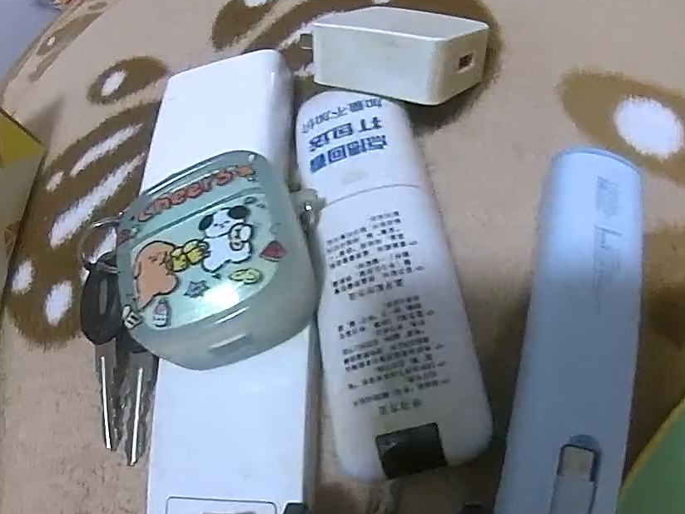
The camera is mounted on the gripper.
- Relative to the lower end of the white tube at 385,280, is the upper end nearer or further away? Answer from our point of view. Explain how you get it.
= Ends: upper 347,87; lower 420,475
Axis, lower to upper (right, down, forward): x=-0.13, y=-0.86, z=0.49
Result: further away
